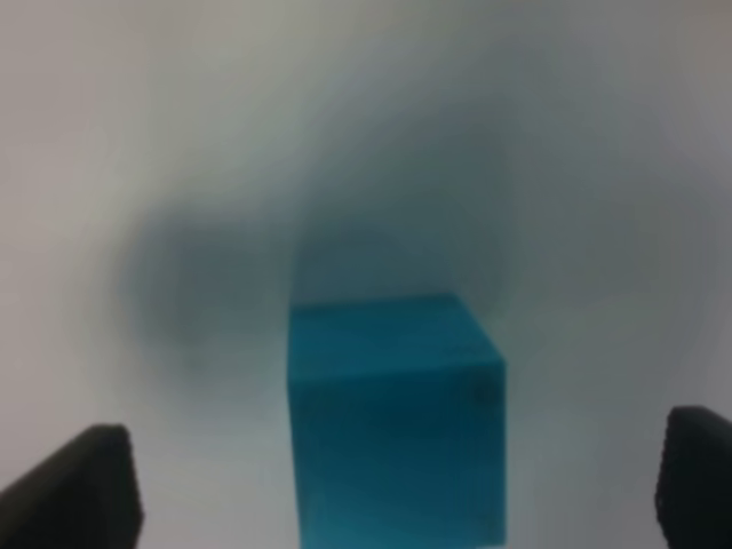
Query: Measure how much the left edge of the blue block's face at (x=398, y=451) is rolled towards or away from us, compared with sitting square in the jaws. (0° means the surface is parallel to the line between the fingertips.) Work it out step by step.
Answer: Normal (right, down, forward): [0.11, 0.20, -0.97]
Line between the fingertips: [1.00, 0.01, 0.03]
Result: 5° towards us
